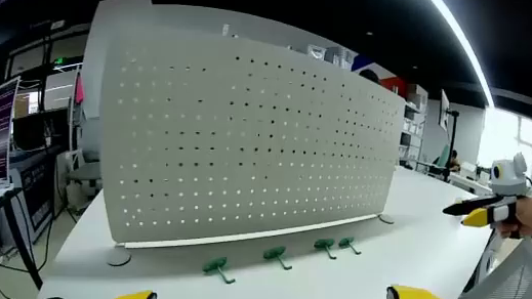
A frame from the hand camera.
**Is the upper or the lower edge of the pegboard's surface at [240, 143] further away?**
the lower edge

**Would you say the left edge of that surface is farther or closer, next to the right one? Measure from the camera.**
closer

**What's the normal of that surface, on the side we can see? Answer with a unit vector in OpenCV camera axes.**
(0.40, 0.17, -0.90)

